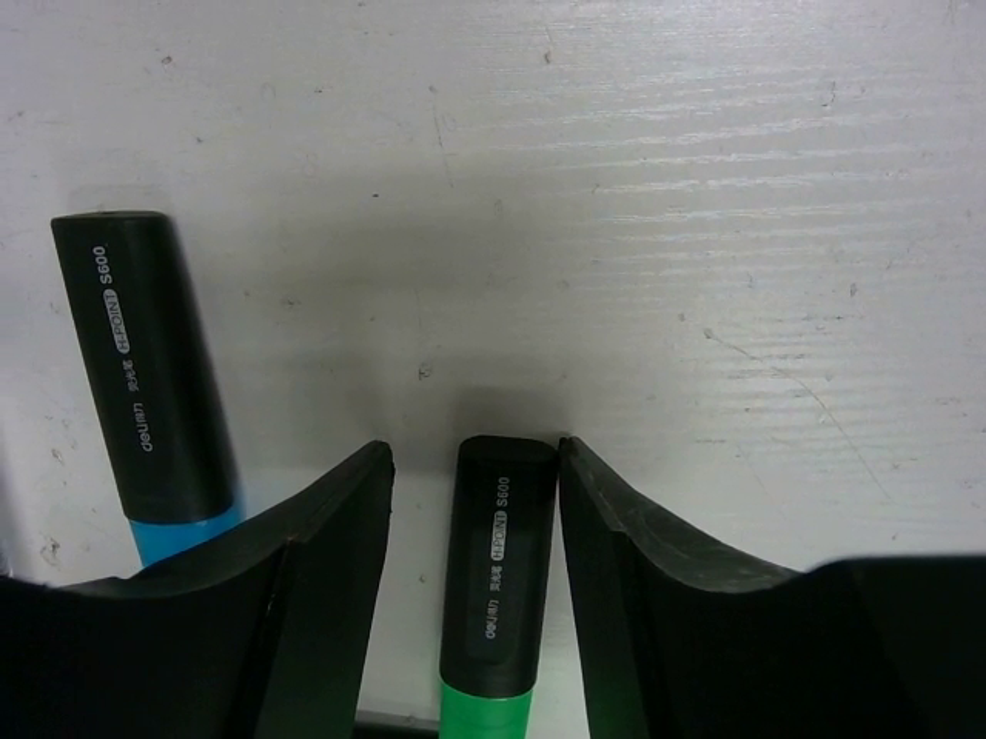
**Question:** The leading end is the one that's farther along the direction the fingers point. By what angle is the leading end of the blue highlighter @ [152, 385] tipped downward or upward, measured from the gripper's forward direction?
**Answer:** 60° upward.

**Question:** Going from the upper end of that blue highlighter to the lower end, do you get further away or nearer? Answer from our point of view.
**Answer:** Further away.

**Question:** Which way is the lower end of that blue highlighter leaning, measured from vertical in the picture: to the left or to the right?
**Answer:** To the right.

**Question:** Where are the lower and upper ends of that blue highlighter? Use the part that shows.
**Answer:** [192, 551] and [112, 211]

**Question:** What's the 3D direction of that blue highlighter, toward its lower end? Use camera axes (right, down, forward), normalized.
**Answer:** [0.03, 0.94, 0.34]

